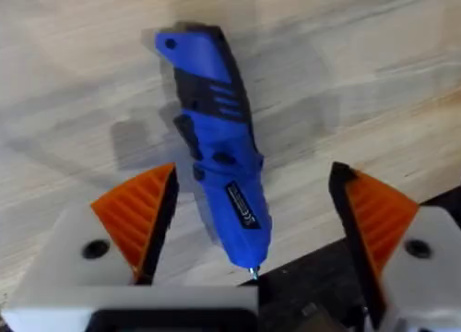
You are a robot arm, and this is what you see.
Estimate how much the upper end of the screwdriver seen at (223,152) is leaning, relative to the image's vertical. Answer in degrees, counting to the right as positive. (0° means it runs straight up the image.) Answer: -15
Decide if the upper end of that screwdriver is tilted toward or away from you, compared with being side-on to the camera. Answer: Toward
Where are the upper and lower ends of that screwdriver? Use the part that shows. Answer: (187,21) and (257,278)
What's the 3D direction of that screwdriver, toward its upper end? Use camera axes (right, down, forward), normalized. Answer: x=-0.24, y=-0.89, z=-0.40
